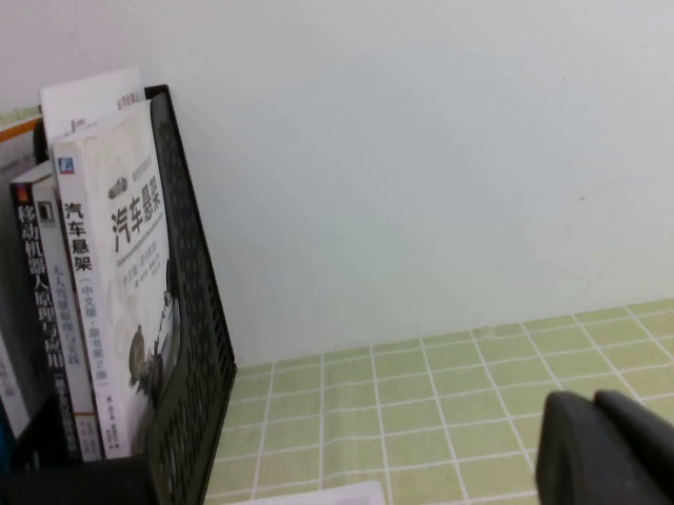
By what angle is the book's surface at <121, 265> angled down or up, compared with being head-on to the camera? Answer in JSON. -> {"direction": "up", "degrees": 5}
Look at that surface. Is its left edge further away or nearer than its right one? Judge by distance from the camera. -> Nearer.
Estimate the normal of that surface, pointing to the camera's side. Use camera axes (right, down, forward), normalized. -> [1.00, -0.03, -0.02]
